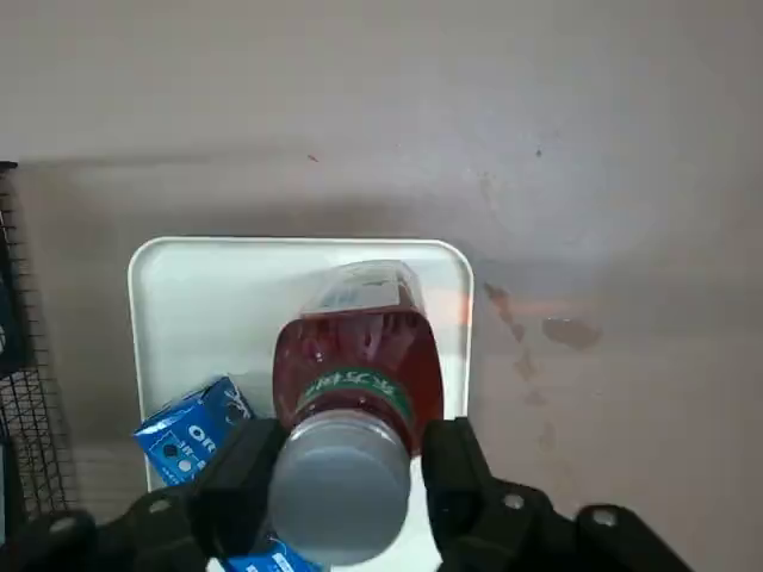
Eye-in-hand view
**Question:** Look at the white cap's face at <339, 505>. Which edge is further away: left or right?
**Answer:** Left.

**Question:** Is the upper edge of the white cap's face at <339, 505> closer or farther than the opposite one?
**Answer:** Closer.

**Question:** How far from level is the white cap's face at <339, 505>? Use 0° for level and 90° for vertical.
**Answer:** 3 deg.

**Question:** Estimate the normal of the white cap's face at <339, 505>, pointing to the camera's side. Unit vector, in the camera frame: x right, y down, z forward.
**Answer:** (-0.07, 0.20, -0.98)

